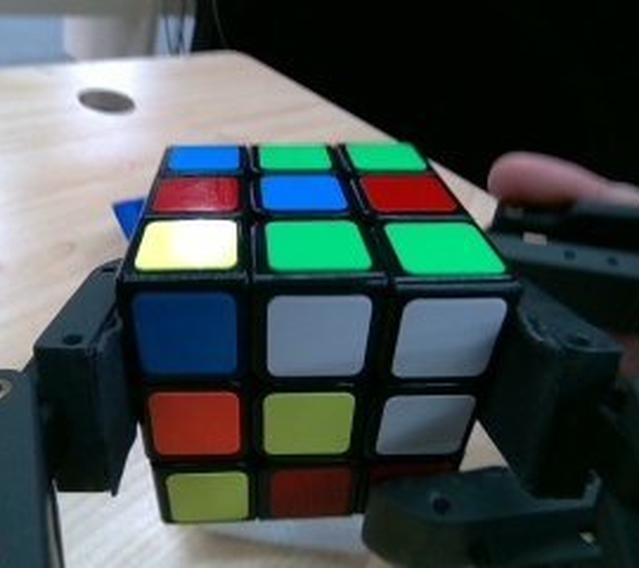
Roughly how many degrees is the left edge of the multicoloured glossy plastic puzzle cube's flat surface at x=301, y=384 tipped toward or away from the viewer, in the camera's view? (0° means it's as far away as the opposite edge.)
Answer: Toward by 7 degrees
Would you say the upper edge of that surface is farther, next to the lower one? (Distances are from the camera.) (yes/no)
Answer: No
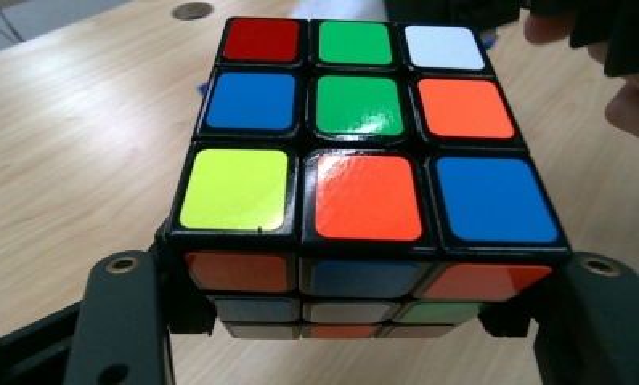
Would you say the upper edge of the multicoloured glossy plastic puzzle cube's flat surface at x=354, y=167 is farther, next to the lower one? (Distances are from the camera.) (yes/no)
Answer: Yes
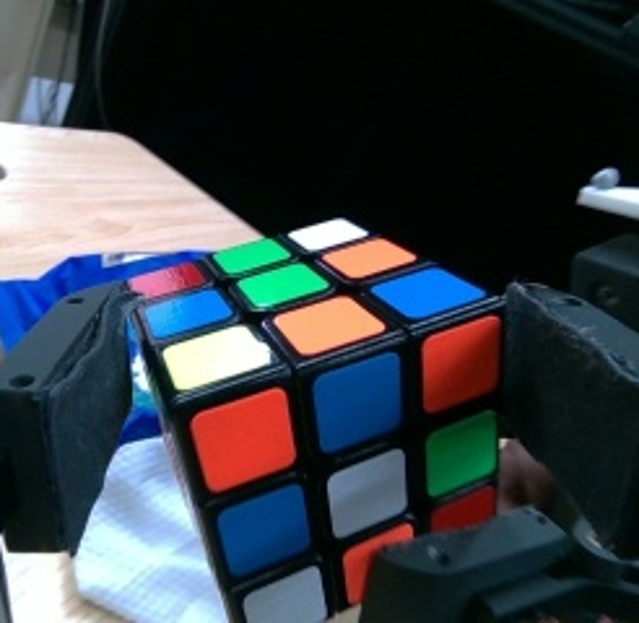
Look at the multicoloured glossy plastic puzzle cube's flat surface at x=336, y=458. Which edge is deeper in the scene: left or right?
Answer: Right
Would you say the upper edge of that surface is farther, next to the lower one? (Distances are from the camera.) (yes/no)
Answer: No
